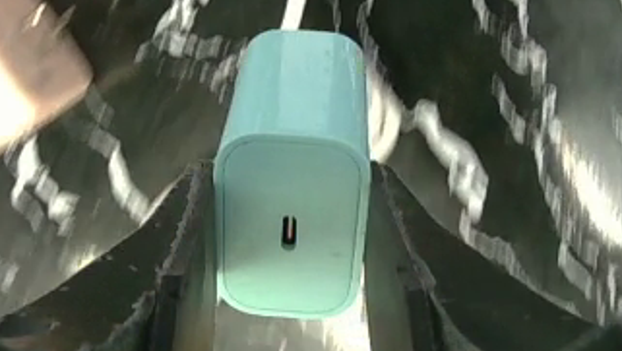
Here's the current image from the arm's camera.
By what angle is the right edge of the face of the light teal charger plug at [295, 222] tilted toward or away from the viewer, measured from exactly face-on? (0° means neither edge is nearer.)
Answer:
Toward by 4 deg
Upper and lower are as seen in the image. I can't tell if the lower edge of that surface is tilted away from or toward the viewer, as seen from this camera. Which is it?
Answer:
Away
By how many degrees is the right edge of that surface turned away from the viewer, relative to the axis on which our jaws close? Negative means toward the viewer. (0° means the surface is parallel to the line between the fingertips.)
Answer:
-3
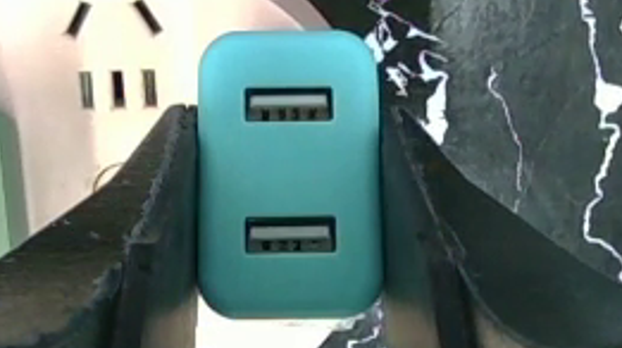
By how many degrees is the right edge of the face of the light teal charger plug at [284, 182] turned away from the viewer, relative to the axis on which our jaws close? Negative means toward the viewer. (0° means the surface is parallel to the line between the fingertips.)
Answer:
-1
